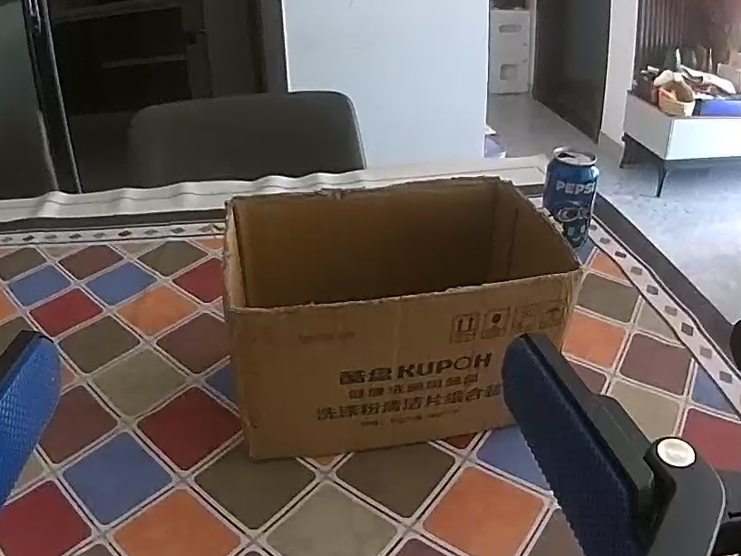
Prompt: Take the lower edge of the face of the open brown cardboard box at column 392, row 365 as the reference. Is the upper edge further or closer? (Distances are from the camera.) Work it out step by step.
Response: Normal (right, down, forward): x=0.17, y=0.59, z=-0.79
Result: Closer.

